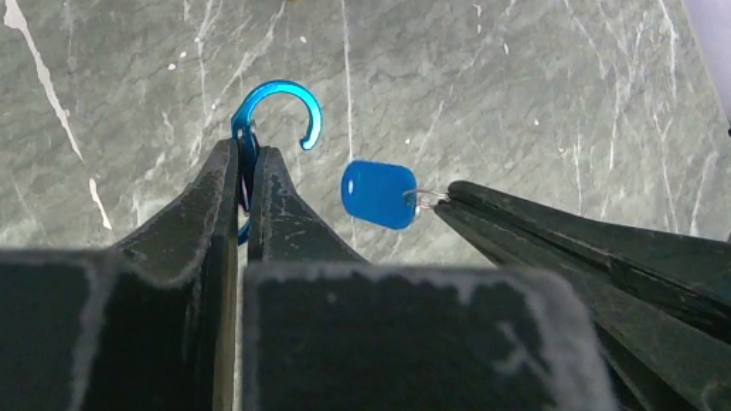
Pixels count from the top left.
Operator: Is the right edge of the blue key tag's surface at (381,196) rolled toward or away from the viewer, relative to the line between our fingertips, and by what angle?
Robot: 50 degrees toward the viewer
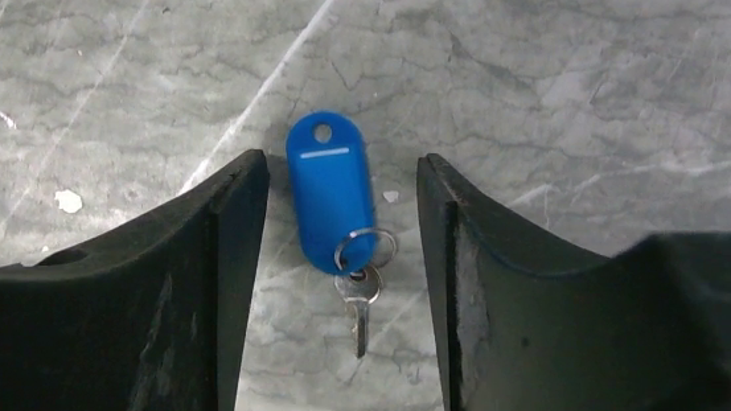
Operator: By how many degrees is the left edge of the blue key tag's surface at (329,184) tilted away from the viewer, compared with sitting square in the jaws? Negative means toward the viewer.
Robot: 1
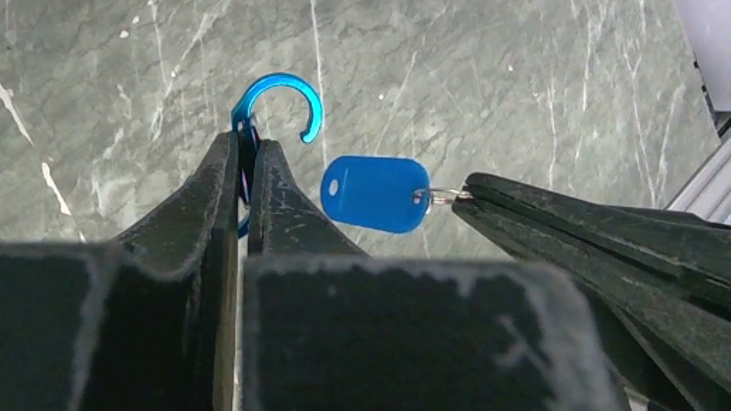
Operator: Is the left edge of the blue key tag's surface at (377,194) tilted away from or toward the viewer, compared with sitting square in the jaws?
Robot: away from the viewer
